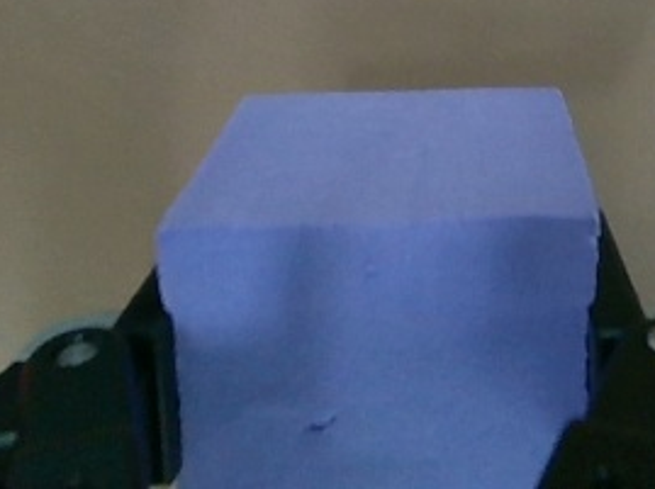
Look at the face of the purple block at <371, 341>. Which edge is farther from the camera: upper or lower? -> The lower edge.
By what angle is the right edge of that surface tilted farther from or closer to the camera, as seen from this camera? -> Closer to the camera by 3°.
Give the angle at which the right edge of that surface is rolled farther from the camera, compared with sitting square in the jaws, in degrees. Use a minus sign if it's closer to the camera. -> 2
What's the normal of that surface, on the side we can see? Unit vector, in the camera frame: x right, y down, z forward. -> x=-0.09, y=0.42, z=-0.90
